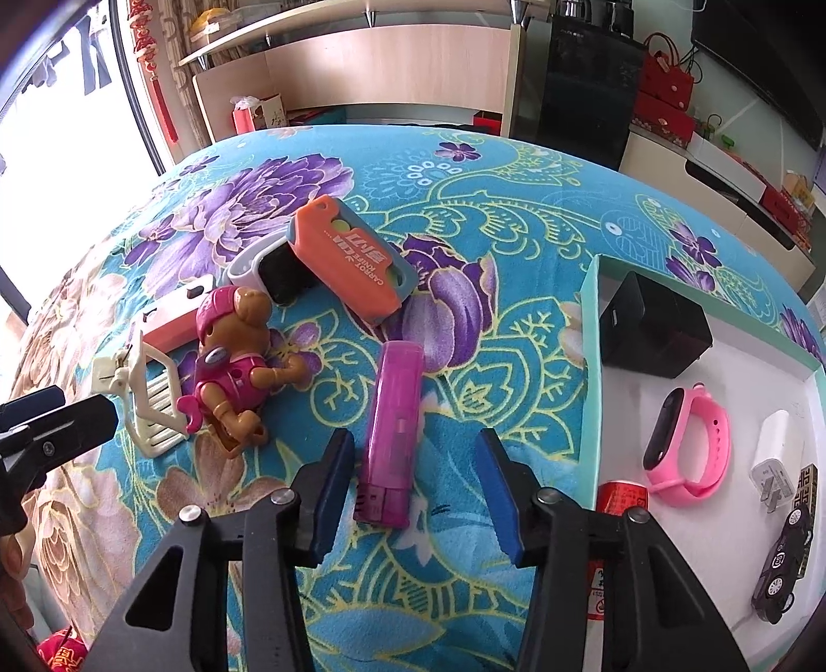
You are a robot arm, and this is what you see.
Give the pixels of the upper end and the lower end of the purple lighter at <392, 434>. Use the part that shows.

<405, 340> and <380, 527>

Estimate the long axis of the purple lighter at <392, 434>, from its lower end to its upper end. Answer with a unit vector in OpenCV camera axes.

(0.10, -0.78, 0.62)

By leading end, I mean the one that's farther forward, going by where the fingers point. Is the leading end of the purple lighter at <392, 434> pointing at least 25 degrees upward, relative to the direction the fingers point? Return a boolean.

True

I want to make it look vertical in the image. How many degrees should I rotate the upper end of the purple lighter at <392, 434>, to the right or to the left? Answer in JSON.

{"turn": "left", "degrees": 8}

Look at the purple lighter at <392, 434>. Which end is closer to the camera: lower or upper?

Lower

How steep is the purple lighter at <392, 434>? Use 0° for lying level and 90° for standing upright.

4 degrees

